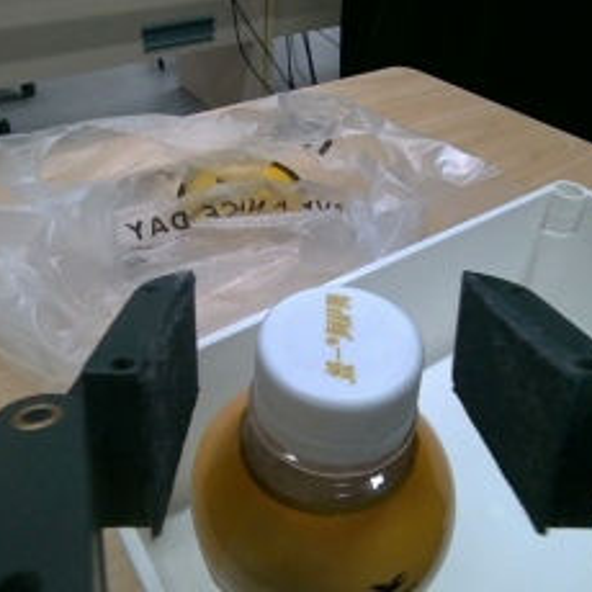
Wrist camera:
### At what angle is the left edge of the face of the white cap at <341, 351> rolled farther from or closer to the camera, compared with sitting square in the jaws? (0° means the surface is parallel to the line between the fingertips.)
2 degrees closer

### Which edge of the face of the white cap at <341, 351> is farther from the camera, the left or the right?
right

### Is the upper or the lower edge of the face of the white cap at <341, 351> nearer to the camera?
lower

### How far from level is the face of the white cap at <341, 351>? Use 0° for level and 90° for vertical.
1 degree

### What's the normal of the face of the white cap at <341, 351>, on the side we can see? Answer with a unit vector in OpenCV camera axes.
[0.08, -0.75, -0.66]

